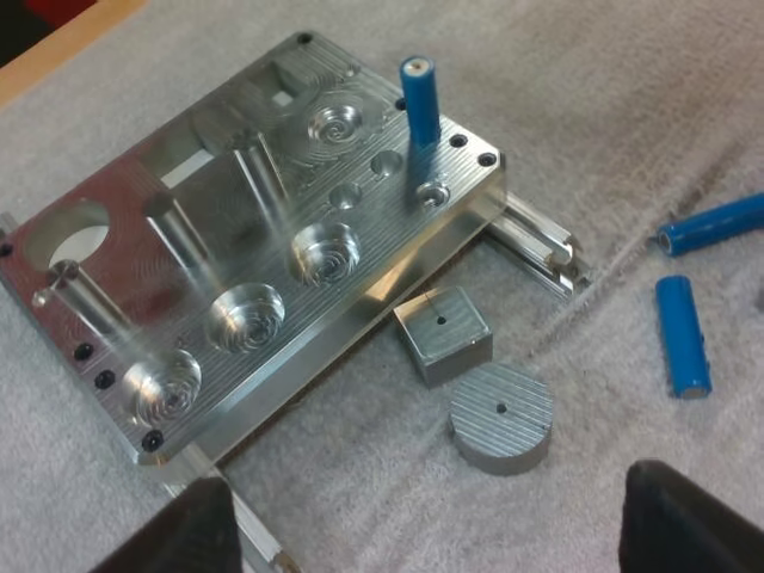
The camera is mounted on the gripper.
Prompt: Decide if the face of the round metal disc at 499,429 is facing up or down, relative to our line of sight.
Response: Up.

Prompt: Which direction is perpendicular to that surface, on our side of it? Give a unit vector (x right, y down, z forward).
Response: (-0.15, -0.51, -0.84)

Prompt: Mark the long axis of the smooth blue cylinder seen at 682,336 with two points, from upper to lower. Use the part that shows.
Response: 673,276 and 692,398

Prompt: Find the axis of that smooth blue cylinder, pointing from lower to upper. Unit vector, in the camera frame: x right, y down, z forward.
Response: (0.08, -0.84, 0.54)

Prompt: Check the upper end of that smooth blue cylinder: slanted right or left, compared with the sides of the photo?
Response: Left.

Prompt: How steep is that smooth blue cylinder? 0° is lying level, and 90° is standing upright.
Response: 0°.

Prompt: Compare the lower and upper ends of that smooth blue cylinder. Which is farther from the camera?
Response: Upper.

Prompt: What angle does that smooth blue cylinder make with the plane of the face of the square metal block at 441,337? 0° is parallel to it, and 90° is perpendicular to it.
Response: 1°.

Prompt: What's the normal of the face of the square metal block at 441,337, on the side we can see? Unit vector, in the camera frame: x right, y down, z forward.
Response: (-0.17, -0.53, -0.83)

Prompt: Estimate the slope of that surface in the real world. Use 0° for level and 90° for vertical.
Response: 1°.

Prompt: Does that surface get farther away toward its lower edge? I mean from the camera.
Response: No.

